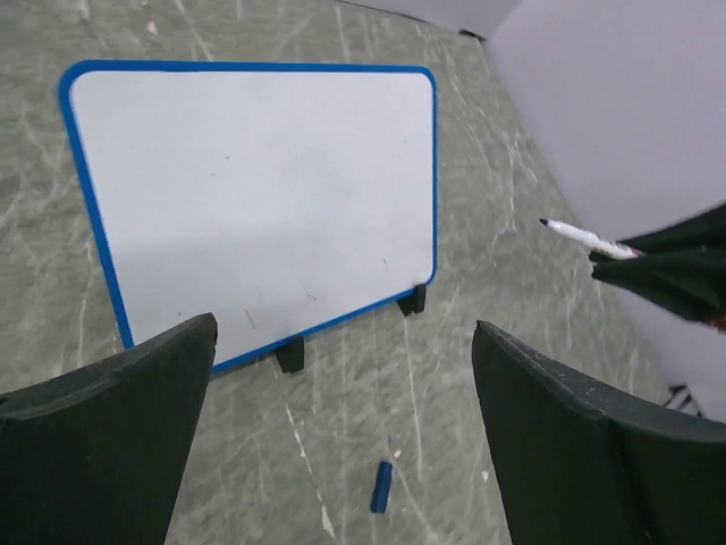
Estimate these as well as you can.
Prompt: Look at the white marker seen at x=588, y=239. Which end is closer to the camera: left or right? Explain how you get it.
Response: Ends: right x=639, y=260; left x=540, y=219
Axis, left to right (right, down, forward): (0.92, 0.32, 0.22)
Result: The left end.

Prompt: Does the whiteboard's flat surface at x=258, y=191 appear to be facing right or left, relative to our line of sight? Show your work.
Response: Normal (right, down, forward): (0.64, 0.23, -0.74)
Result: Right.

